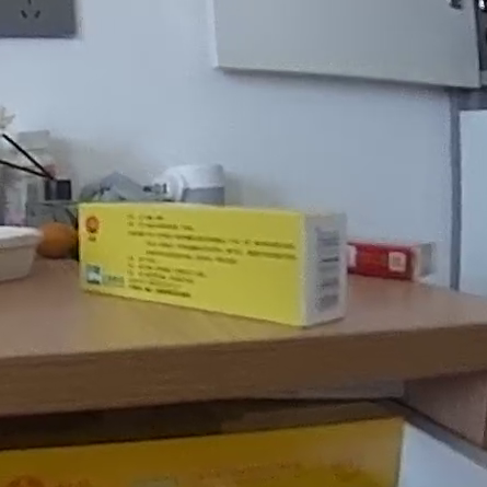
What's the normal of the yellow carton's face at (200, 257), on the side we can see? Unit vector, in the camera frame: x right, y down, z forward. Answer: [-0.62, 0.06, -0.78]
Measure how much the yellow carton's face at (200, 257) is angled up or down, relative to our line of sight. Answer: 6° down.
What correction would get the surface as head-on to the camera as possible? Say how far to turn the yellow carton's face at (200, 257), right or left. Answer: Turn it 42° right.
